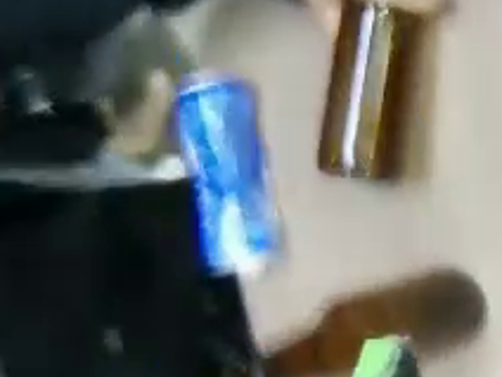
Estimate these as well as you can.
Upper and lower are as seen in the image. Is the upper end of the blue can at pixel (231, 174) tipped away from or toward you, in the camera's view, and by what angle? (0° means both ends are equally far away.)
away from me by 4 deg
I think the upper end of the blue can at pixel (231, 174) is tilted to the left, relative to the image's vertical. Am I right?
yes
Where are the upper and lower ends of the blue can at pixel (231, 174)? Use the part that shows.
(214, 72) and (252, 275)
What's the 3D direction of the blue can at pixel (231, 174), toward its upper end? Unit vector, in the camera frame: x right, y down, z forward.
(-0.19, -0.98, 0.06)
